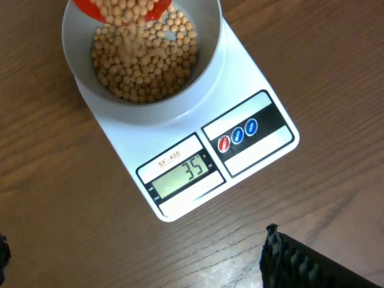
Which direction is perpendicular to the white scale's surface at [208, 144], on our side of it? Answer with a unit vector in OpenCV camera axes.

(0.11, 0.02, -0.99)

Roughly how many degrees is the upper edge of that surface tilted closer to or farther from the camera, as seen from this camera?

closer by 1°

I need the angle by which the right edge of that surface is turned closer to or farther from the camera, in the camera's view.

farther by 10°

